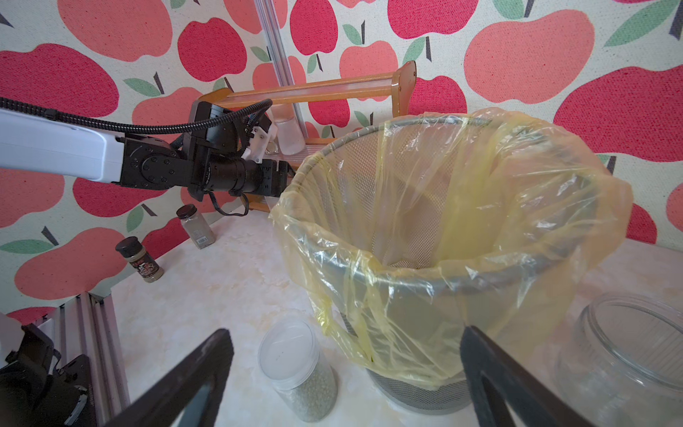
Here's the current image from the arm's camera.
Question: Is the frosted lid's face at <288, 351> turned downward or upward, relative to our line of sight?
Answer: up

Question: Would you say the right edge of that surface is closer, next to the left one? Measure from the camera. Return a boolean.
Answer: true

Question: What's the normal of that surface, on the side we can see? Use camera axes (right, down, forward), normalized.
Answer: (-0.17, -0.76, -0.62)

